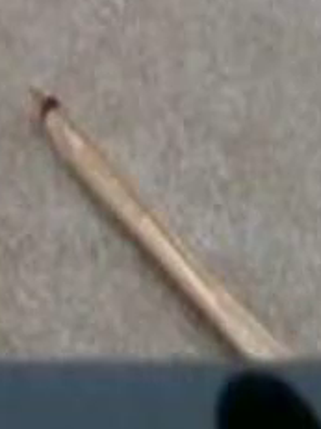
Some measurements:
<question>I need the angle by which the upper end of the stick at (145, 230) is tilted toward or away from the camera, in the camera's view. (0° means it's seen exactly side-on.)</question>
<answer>away by 13 degrees</answer>
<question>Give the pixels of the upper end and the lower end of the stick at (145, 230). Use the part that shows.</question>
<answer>(32, 102) and (275, 376)</answer>
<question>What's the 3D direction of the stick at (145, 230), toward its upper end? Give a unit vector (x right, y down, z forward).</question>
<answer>[-0.76, -0.61, 0.22]</answer>
